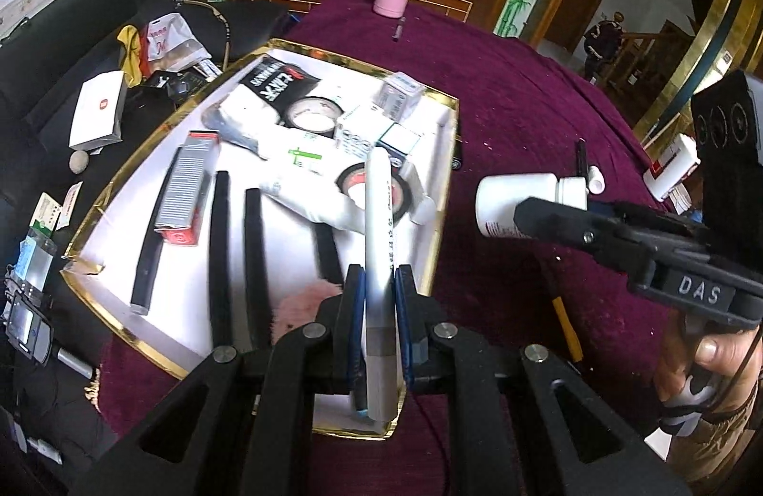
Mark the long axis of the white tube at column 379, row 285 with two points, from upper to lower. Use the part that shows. column 378, row 146 and column 382, row 421
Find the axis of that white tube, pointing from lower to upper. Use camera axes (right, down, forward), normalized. (-0.02, -0.97, 0.24)
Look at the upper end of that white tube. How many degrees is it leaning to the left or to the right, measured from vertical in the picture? 1° to the left
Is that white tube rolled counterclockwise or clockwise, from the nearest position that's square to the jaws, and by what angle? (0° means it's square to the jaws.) 1° counterclockwise
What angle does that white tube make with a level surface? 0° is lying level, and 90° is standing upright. 13°
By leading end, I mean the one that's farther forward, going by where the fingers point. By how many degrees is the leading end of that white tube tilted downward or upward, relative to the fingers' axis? 51° upward
